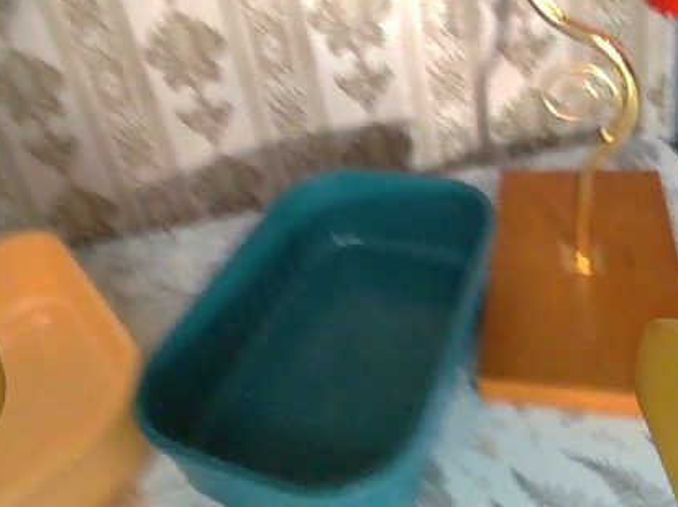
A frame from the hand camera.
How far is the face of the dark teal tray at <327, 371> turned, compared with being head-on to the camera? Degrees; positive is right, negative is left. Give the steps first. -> Normal (right, down, forward): (-0.17, -0.75, -0.63)
Result: -14
